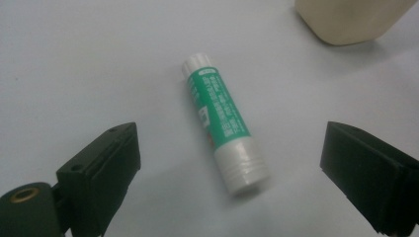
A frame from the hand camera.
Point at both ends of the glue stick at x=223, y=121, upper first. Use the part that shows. x=193, y=55 and x=252, y=188
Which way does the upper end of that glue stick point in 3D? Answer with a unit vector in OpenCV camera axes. [-0.34, -0.83, 0.45]
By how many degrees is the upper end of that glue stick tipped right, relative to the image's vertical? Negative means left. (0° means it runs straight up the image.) -24
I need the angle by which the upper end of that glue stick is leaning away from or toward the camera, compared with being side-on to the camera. 28 degrees away
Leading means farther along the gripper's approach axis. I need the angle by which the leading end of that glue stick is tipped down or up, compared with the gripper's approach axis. 44 degrees up
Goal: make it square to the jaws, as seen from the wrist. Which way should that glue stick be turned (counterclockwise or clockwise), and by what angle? turn it 28 degrees clockwise
